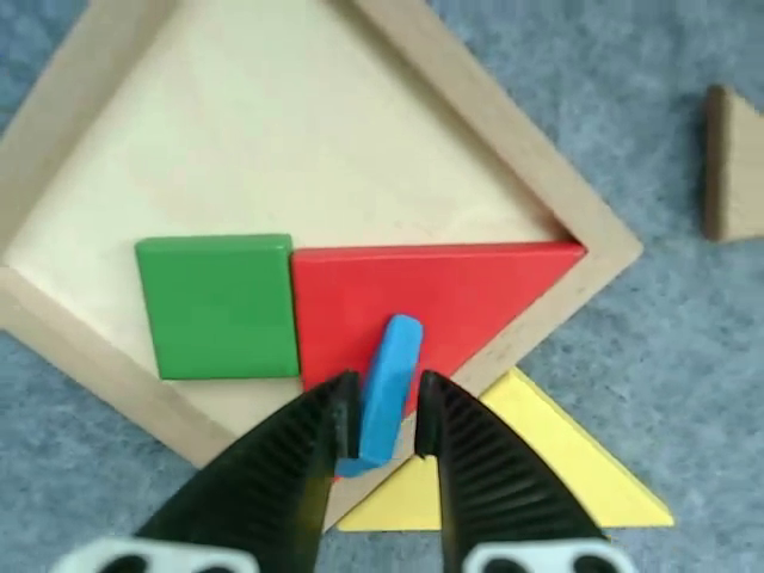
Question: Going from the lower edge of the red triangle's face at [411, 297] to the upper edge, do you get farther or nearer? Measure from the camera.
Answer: Nearer.

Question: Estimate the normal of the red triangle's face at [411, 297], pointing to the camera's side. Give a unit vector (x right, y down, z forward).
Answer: (-0.01, 0.33, -0.94)

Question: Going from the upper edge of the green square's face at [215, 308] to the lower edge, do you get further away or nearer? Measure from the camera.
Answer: Further away.

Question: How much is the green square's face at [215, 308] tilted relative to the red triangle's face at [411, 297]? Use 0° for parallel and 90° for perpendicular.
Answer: 2°.

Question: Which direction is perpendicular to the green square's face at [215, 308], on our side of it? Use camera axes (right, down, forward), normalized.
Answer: (-0.04, 0.32, -0.95)

